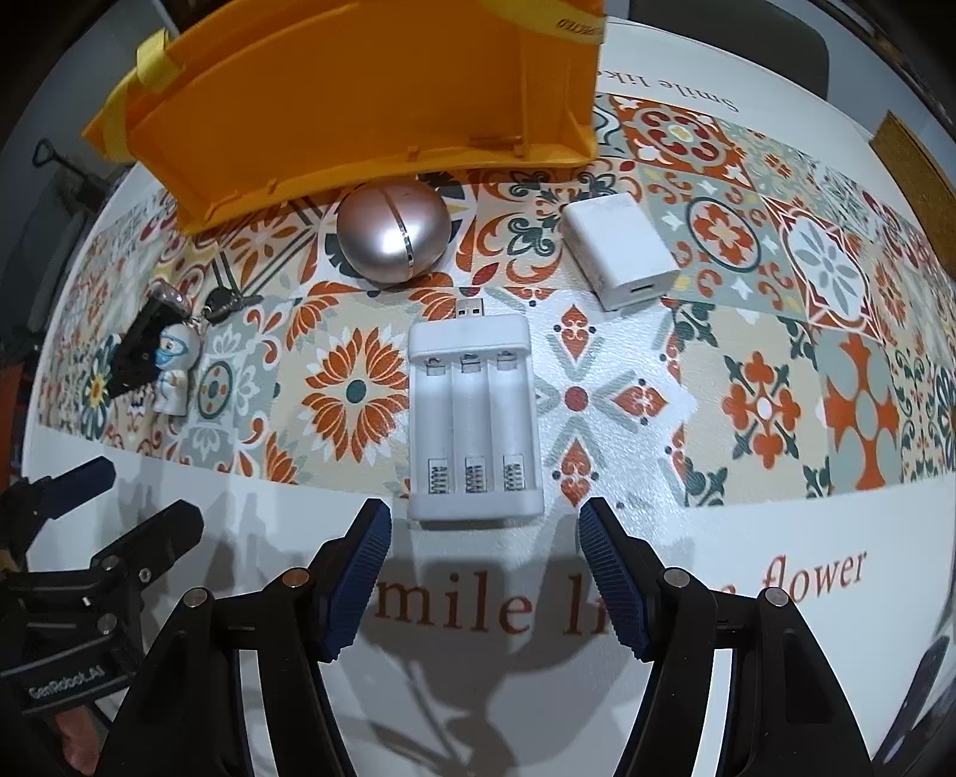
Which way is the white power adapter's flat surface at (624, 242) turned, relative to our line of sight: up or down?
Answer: Up
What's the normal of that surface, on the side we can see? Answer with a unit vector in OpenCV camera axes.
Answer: (-0.14, -0.26, -0.96)
